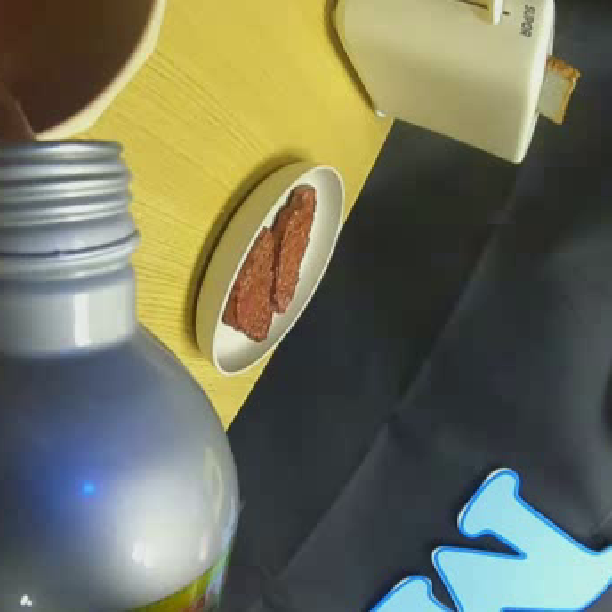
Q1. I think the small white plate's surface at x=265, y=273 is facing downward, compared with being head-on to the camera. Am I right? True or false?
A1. True.

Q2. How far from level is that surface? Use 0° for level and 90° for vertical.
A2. 2 degrees.

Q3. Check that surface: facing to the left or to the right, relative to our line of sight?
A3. Right.

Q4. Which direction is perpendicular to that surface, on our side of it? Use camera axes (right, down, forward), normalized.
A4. x=0.86, y=0.40, z=-0.33

